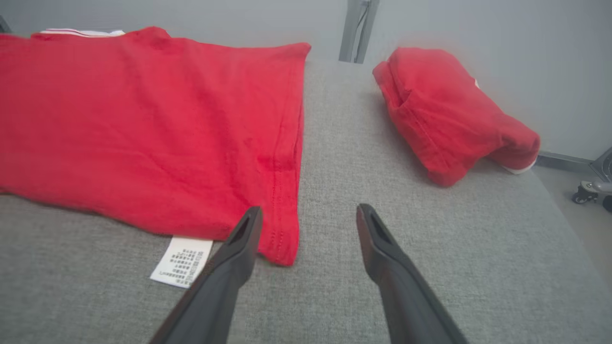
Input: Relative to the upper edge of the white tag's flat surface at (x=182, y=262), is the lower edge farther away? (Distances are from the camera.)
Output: No
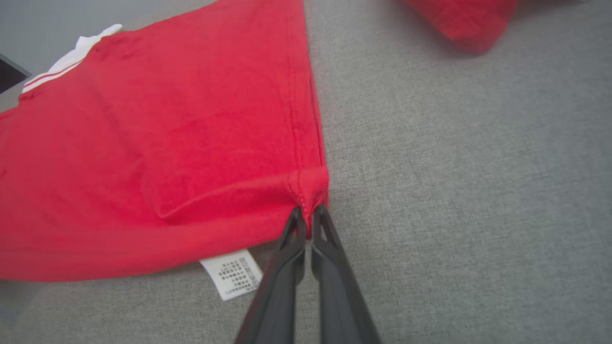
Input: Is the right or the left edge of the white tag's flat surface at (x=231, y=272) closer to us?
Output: The right edge
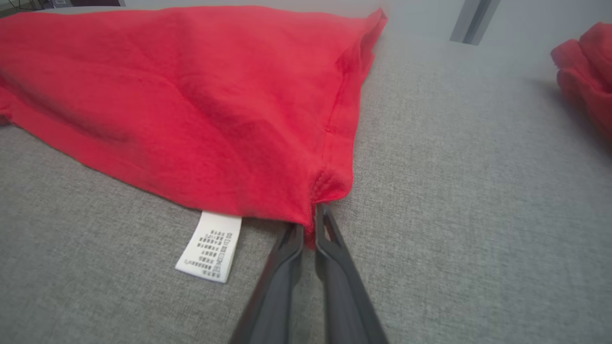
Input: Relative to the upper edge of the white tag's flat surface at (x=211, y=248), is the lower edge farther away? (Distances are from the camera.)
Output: No
